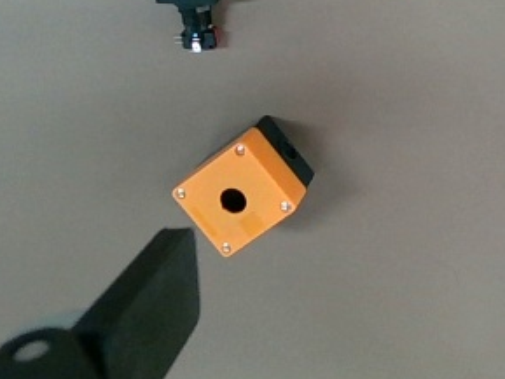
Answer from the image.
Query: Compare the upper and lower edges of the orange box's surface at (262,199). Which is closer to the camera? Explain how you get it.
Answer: Normal (right, down, forward): x=-0.32, y=0.44, z=-0.84
Result: The upper edge.
